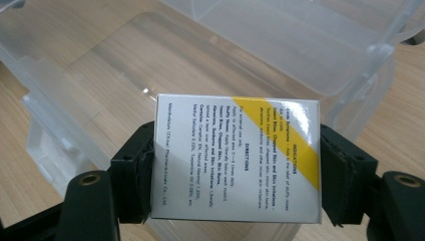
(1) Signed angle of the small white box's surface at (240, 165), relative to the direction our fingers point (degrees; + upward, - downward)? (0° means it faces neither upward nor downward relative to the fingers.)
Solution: 27
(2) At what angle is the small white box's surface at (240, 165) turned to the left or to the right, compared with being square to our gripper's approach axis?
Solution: 0°
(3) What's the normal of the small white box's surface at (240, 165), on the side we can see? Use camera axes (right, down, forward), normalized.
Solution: (0.01, -0.15, -0.99)
